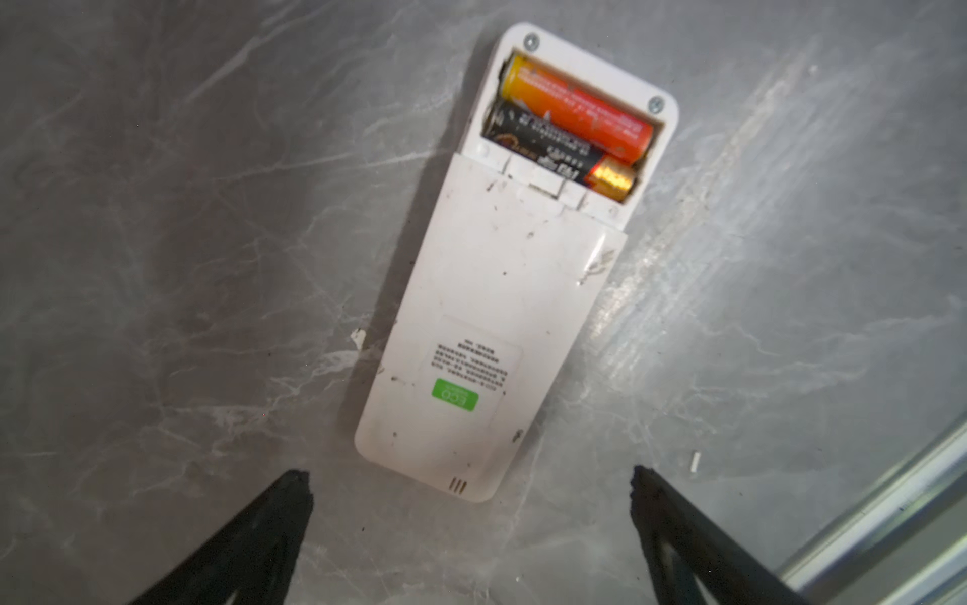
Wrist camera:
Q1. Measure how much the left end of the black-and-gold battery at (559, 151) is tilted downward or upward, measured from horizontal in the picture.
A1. Up by 27°

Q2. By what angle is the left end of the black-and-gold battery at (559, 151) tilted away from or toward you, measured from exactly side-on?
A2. Toward by 7°

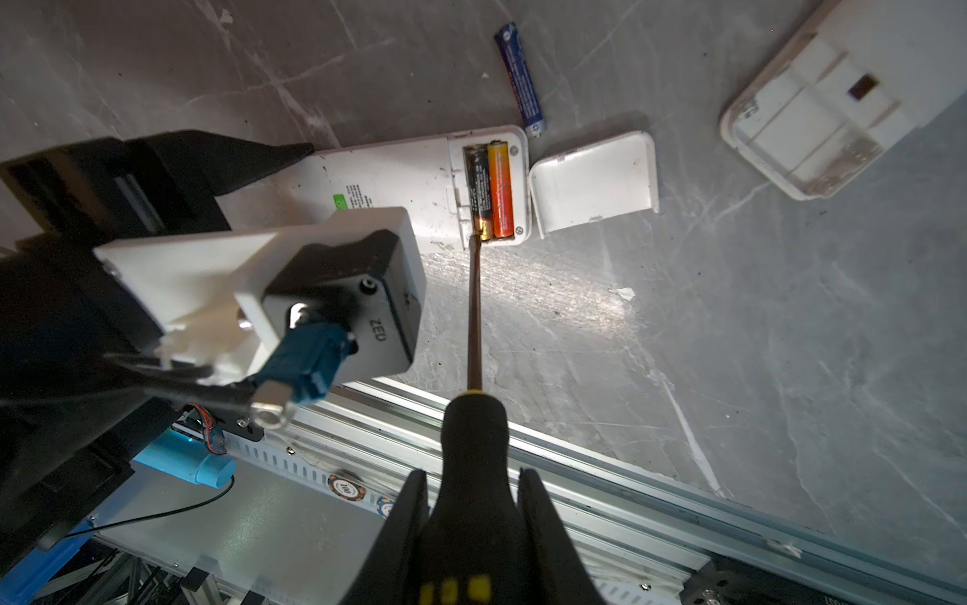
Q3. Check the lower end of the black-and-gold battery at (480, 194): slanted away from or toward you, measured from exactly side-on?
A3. Away

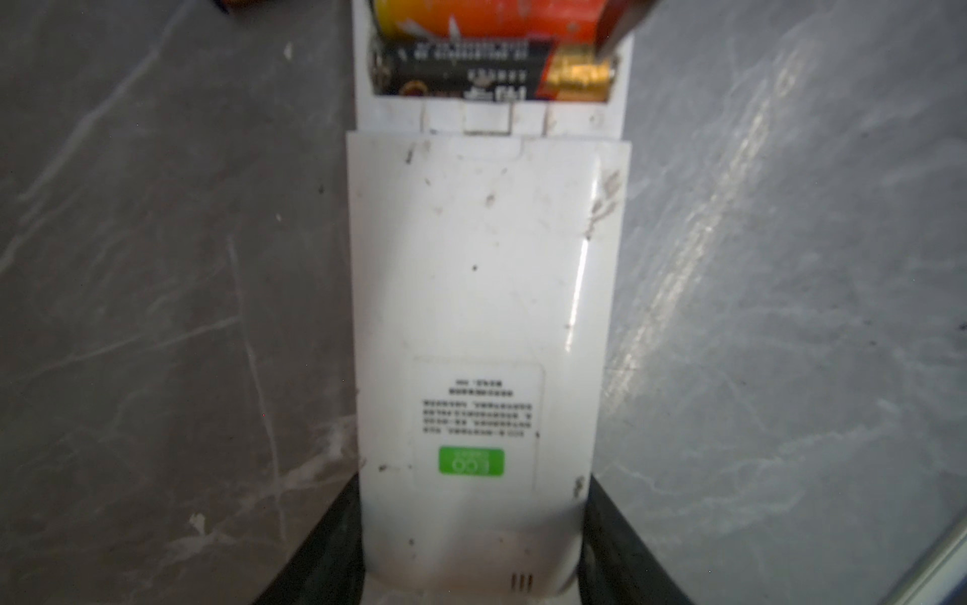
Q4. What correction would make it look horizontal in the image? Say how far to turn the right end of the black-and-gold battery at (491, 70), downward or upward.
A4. Turn it up by 2°

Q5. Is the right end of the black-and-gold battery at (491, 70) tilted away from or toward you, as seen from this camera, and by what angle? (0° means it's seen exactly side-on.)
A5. Toward by 1°

